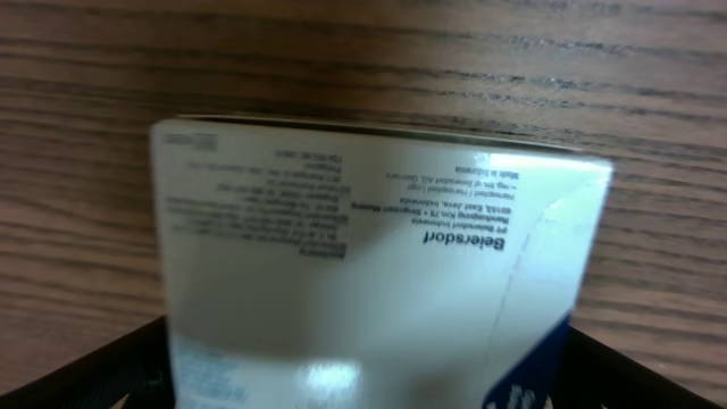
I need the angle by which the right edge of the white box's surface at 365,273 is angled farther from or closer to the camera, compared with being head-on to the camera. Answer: closer to the camera by 4 degrees
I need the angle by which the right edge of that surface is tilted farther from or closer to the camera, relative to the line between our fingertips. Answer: closer to the camera by 4 degrees
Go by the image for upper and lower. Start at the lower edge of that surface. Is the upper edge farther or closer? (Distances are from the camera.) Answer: closer
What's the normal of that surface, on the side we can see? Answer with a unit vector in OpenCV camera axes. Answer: x=-0.07, y=0.22, z=-0.97
